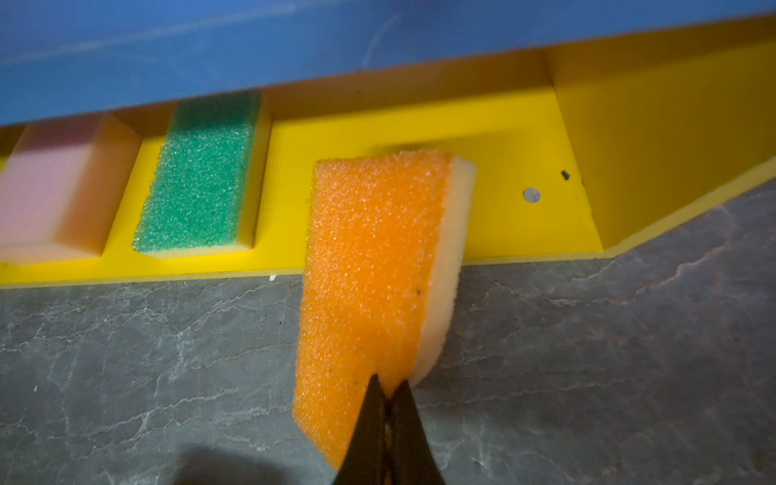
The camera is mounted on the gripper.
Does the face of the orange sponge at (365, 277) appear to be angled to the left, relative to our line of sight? yes
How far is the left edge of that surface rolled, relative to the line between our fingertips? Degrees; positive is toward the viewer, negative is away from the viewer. -44
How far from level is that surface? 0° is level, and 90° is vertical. 38 degrees
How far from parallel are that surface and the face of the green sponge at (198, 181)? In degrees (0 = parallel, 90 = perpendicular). 38 degrees
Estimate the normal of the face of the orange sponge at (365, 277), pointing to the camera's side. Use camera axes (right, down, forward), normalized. (-0.68, -0.07, -0.73)
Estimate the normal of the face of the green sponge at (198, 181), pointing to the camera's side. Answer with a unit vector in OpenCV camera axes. (-0.12, -0.33, -0.94)
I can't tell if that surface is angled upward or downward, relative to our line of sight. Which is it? upward
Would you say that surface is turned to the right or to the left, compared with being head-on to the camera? to the left
